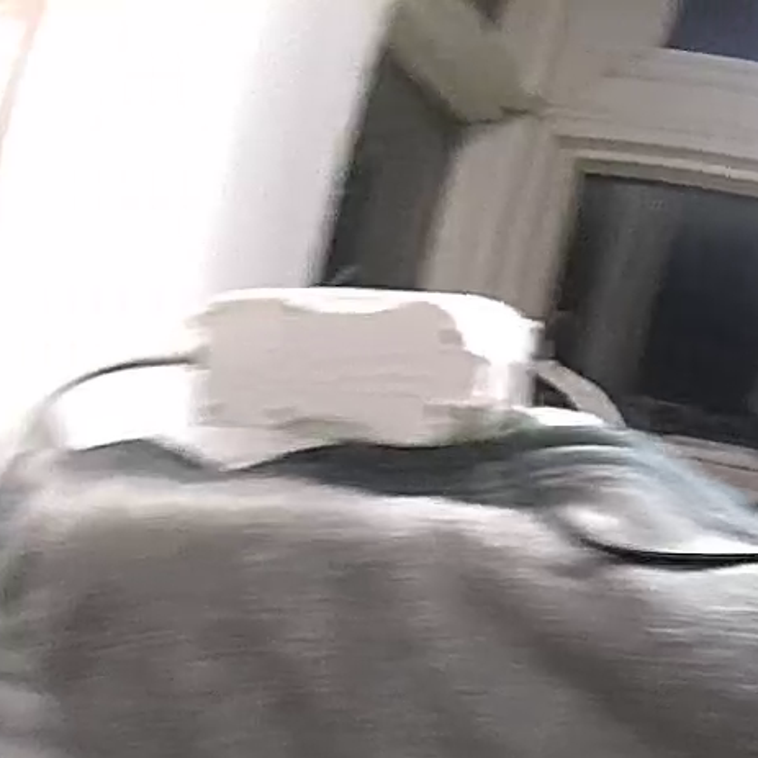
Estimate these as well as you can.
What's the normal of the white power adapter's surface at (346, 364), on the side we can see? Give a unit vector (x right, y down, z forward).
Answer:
x=-0.62, y=0.03, z=-0.79
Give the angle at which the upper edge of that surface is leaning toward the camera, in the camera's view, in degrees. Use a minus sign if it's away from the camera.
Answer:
2
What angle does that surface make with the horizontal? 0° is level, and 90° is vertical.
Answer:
84°
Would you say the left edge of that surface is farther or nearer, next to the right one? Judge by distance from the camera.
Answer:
farther
